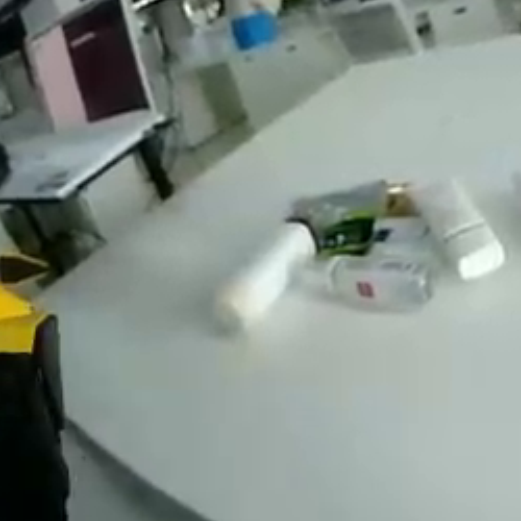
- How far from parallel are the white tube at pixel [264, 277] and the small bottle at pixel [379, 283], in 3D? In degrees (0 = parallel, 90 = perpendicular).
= 89°.
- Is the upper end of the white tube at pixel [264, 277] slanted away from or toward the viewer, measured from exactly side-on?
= Away.
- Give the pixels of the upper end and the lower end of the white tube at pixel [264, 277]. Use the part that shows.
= [307, 228] and [221, 326]
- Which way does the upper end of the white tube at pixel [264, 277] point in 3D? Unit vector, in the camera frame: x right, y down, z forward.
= x=0.58, y=-0.64, z=0.50
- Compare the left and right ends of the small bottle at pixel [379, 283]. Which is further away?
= Left.
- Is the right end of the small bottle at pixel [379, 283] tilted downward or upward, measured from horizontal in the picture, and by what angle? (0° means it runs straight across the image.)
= 7° down.
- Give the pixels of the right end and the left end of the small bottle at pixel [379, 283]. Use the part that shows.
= [433, 289] and [326, 276]
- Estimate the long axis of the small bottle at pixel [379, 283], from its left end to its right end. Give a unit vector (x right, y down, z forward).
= x=0.71, y=0.12, z=-0.70
